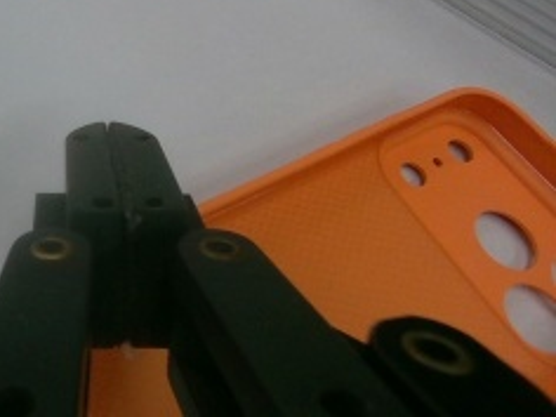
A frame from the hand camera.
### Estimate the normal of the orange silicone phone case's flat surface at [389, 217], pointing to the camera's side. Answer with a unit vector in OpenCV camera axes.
x=0.49, y=-0.35, z=-0.80

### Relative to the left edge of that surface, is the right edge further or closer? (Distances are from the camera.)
Further.

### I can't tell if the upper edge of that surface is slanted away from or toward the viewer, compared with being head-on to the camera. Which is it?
Away from the viewer.

